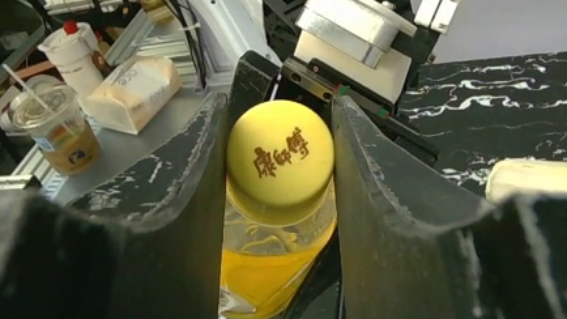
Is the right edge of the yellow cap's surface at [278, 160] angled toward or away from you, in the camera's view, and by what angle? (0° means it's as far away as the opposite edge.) away by 2 degrees
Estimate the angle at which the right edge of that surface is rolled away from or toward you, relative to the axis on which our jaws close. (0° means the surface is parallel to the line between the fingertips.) away by 4 degrees
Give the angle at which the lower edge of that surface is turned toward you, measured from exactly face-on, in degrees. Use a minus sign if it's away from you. 13
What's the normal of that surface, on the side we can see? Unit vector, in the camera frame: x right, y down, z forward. x=0.05, y=-0.22, z=-0.97
